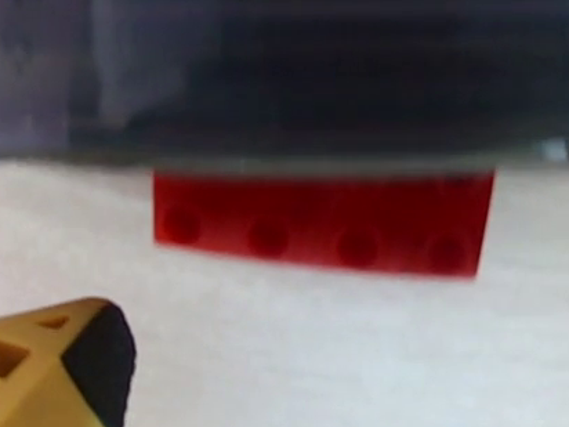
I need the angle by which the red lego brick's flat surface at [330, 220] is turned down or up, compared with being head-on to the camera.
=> 22 degrees down.
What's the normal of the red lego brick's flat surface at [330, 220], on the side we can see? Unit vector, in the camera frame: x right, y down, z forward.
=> (-0.13, 0.37, -0.92)
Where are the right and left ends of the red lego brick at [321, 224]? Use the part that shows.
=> [491, 232] and [151, 205]
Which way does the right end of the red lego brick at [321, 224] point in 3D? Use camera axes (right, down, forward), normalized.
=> (0.99, 0.08, -0.10)
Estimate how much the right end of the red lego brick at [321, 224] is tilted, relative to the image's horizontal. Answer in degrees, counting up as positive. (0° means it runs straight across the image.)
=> -5
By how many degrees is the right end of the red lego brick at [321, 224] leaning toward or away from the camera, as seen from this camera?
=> 2 degrees toward.
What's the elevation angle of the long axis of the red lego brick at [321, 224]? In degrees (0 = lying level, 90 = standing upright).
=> 0 degrees.
